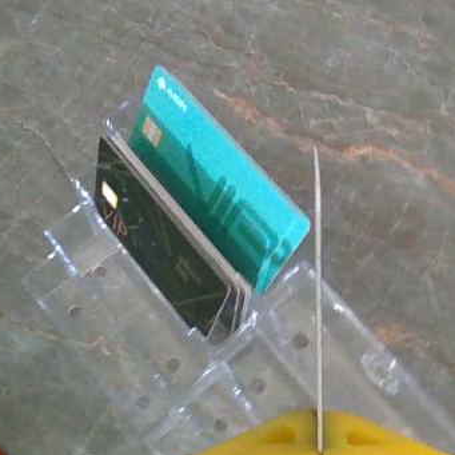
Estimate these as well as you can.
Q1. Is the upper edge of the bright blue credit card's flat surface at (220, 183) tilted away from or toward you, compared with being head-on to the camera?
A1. Toward.

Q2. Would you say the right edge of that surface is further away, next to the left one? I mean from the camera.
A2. No.

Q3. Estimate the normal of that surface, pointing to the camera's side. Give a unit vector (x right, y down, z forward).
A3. (-0.69, 0.27, -0.67)

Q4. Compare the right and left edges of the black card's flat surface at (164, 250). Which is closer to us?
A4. Right.

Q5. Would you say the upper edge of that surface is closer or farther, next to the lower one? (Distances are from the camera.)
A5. Closer.

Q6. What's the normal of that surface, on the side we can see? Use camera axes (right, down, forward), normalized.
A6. (-0.75, 0.38, -0.54)

